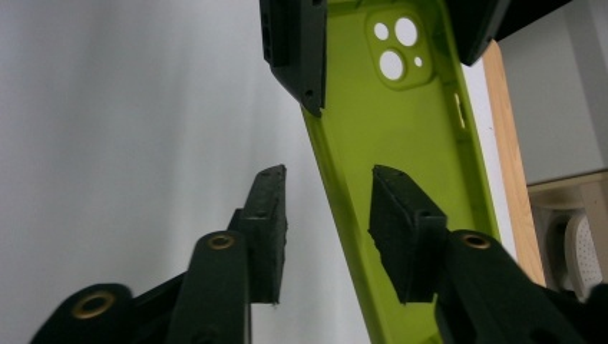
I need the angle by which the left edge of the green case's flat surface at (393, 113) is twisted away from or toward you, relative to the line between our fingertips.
toward by 21°
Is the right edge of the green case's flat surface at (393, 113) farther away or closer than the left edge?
farther away
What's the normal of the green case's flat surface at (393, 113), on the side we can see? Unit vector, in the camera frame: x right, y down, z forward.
x=0.36, y=-0.03, z=-0.93
